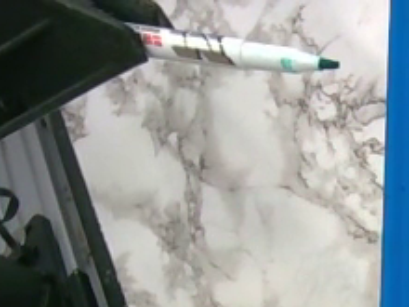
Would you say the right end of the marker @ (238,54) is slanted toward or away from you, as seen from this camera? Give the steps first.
Ends: right (339,67); left (130,40)
Axis, left to right (right, down, forward): x=0.83, y=0.09, z=-0.55
Result: toward

